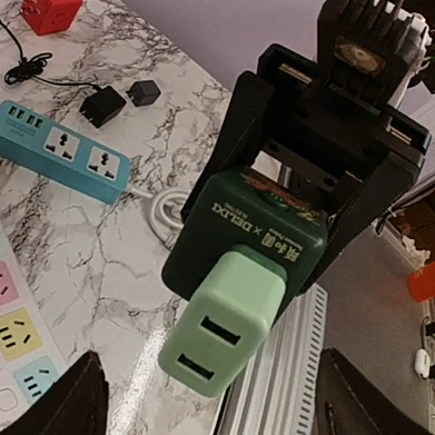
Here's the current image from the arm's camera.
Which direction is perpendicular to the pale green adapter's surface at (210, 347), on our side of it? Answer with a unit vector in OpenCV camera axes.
[-0.29, 0.25, -0.92]
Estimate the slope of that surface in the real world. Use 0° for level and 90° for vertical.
72 deg.
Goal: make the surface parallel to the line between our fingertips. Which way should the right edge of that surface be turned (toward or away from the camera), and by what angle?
Turn it 18 deg away from the camera.
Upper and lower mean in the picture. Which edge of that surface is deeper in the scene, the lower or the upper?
Lower.
